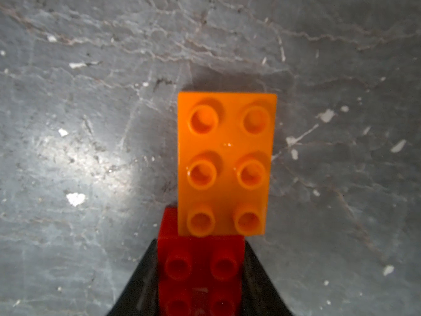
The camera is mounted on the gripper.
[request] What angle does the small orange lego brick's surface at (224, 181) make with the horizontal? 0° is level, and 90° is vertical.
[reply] 4 degrees.
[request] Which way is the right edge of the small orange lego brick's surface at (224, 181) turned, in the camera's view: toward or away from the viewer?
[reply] Away.
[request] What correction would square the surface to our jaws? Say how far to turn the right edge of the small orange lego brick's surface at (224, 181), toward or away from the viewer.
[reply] Turn it 3 degrees toward the viewer.
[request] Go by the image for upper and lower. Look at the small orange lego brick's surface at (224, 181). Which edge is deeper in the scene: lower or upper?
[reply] Lower.
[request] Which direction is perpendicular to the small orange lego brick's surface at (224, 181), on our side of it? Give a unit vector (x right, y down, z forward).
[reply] [0.09, 0.27, -0.96]
